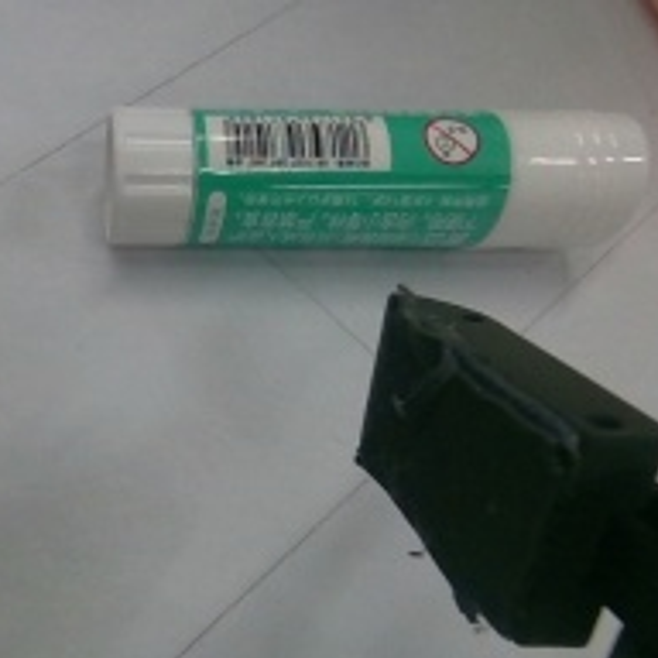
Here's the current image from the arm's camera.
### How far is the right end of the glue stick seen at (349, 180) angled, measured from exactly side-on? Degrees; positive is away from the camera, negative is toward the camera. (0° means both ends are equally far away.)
23

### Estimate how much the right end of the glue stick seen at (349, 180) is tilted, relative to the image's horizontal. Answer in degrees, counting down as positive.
0

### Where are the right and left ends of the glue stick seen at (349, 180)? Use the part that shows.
(645, 180) and (108, 180)

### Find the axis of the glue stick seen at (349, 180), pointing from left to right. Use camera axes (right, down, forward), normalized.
[0.94, 0.01, 0.34]

